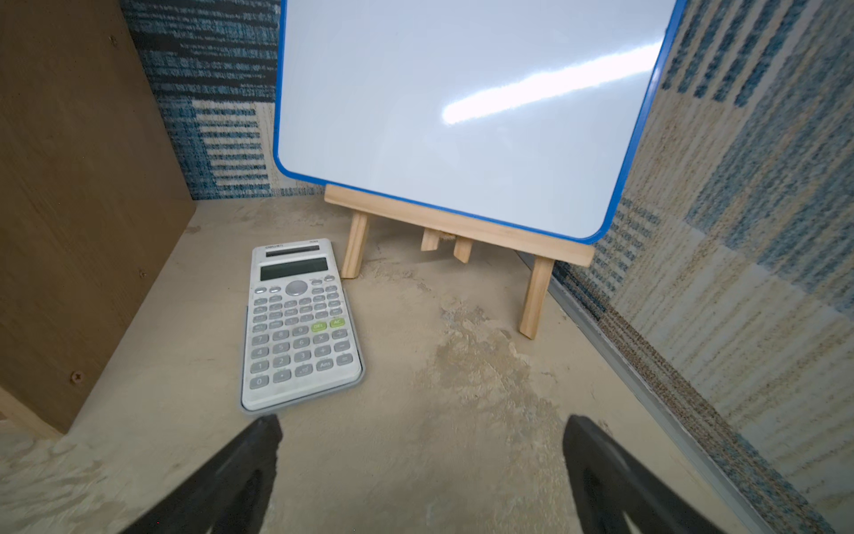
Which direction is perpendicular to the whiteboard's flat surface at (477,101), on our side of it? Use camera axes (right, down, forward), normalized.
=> [-0.21, 0.22, -0.95]
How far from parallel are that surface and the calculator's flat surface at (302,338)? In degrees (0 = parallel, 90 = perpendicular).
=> 67°.
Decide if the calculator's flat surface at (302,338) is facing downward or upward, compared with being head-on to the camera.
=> Upward.
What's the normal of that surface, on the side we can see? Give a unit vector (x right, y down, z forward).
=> [0.12, -0.78, -0.62]
